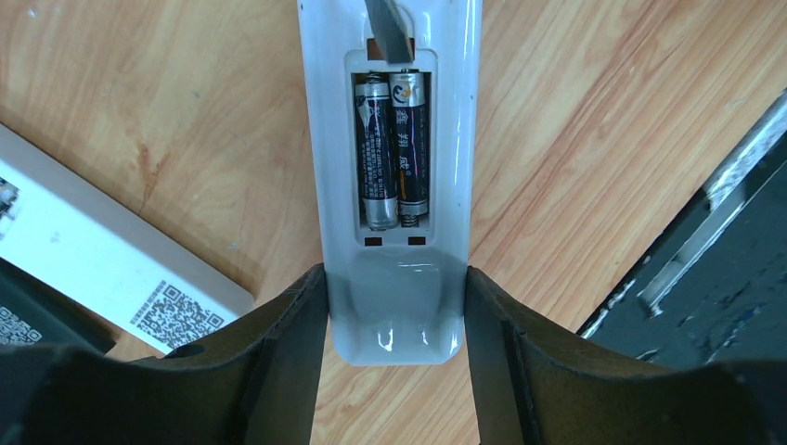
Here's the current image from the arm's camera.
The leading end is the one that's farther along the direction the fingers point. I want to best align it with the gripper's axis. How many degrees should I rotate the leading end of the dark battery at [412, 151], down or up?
Turn it down by 60 degrees

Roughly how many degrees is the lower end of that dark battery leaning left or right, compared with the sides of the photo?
Right by 3 degrees

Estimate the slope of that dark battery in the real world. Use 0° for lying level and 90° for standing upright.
2 degrees

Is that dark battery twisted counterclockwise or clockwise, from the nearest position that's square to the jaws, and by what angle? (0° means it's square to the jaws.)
Counterclockwise by 5 degrees

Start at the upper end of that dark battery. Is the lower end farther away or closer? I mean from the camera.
Farther away

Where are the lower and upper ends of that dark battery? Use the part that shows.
[416, 226] and [408, 71]

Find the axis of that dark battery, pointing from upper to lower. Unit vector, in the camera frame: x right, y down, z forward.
[0.07, 0.94, 0.34]

